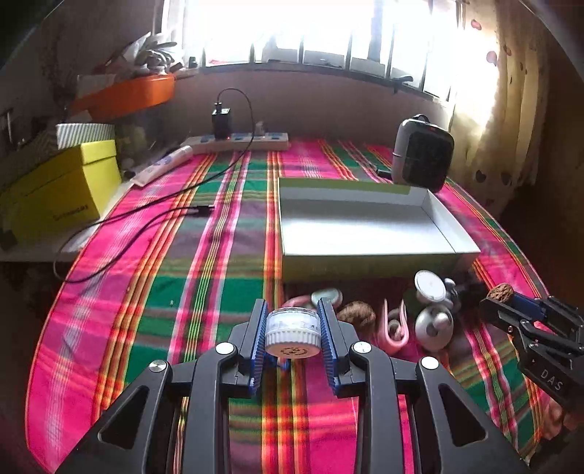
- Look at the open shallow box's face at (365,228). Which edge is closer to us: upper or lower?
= lower
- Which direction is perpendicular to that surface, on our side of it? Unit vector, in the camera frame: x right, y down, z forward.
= x=0.06, y=-0.75, z=-0.66
